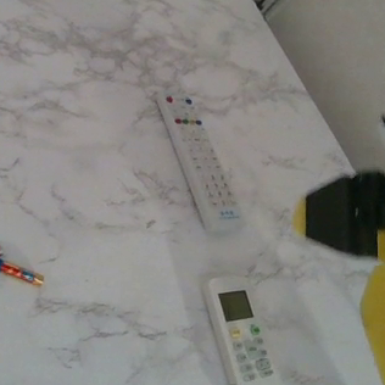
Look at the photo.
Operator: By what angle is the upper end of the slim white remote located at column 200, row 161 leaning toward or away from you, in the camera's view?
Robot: 24° away
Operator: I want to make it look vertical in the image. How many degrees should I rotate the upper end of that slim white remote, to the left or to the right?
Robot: turn it 22° right
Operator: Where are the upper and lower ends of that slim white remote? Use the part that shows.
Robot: column 171, row 92 and column 229, row 234
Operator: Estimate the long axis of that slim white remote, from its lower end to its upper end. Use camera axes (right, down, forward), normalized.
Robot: [-0.33, -0.88, 0.34]
